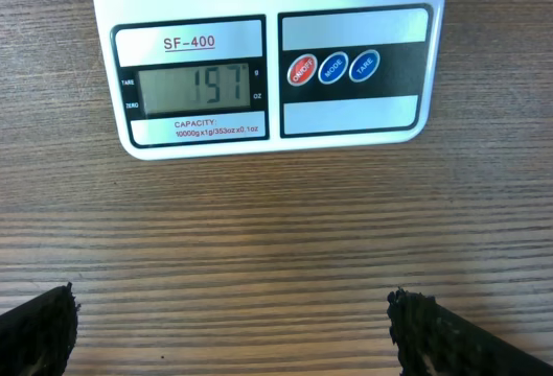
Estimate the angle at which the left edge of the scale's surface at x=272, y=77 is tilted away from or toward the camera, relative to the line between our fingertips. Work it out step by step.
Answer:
Normal (right, down, forward): x=0.11, y=0.37, z=-0.92
Line between the fingertips: x=0.99, y=0.01, z=0.10
Result: Toward by 1 deg.
